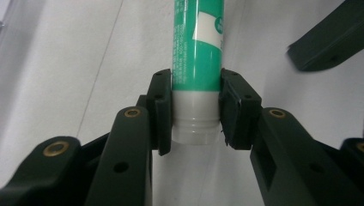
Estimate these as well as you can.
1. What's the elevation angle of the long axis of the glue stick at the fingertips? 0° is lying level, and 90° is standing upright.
13 degrees
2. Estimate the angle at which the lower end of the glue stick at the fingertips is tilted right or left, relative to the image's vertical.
2 degrees left
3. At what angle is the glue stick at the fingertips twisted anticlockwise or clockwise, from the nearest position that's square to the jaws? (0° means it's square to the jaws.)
2 degrees clockwise
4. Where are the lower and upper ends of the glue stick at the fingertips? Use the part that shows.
[193, 144] and [199, 0]
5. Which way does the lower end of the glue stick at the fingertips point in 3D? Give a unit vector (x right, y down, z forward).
x=-0.04, y=0.99, z=0.10
